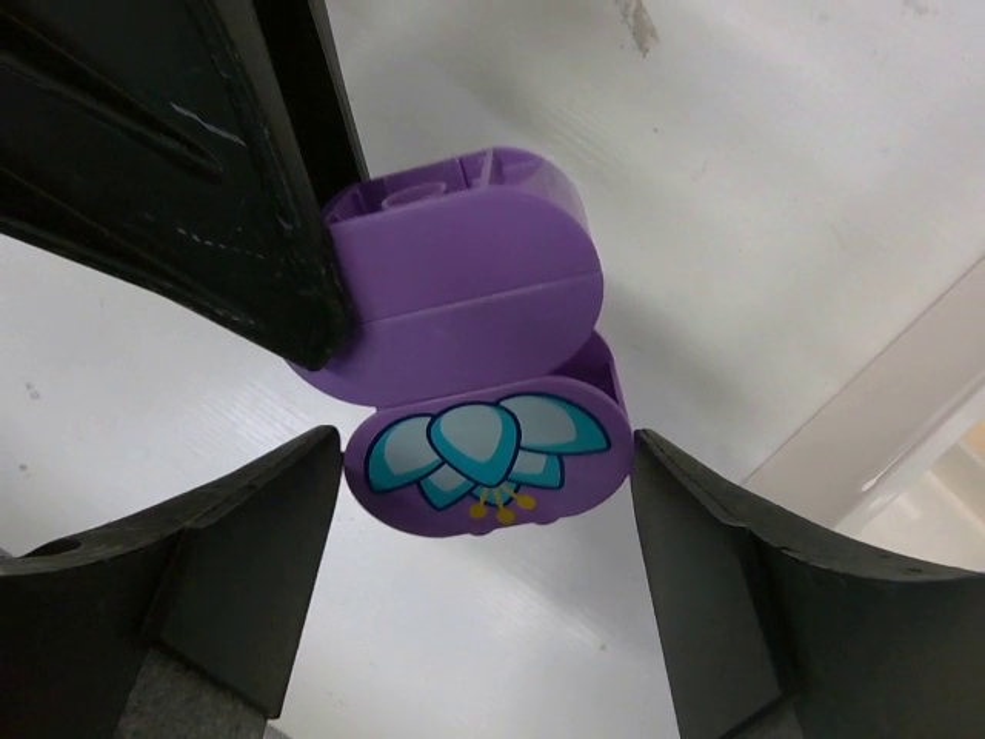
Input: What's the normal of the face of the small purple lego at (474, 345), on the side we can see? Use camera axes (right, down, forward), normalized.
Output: [0.04, 0.58, -0.81]
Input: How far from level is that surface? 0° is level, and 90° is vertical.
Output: 29°
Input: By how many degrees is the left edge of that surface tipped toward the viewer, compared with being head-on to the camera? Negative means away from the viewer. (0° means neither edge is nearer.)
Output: 1
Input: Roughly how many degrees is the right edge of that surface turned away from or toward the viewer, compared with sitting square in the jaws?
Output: away by 4°
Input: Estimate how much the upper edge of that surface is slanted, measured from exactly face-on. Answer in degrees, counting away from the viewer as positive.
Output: -33
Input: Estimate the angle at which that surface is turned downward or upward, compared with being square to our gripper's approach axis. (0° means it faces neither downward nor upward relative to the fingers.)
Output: up by 15°
